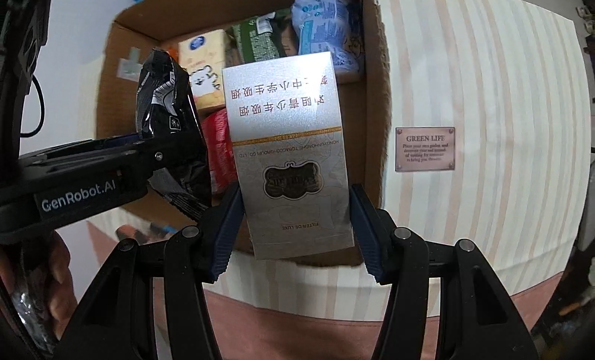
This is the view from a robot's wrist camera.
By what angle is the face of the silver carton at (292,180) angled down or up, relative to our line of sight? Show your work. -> Normal (right, down, forward): x=-0.01, y=0.27, z=-0.96
Result: down by 16°
